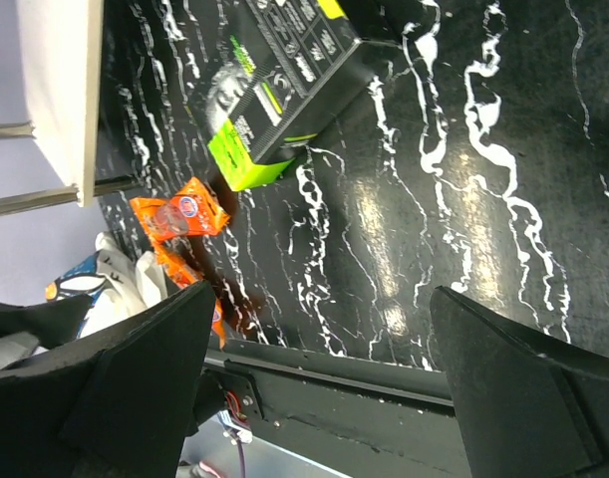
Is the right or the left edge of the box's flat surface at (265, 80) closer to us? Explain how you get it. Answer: Normal (right, down, forward): x=-0.67, y=0.29, z=-0.68
Result: the right edge
